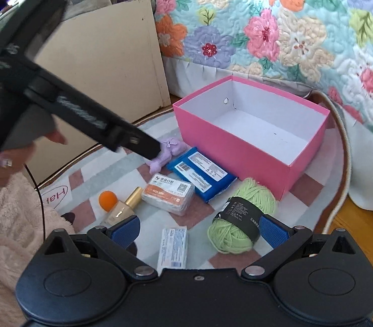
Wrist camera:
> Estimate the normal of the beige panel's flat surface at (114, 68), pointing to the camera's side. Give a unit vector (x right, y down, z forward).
(0.57, 0.50, -0.65)
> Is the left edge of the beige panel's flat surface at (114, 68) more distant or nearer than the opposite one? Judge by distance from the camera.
nearer
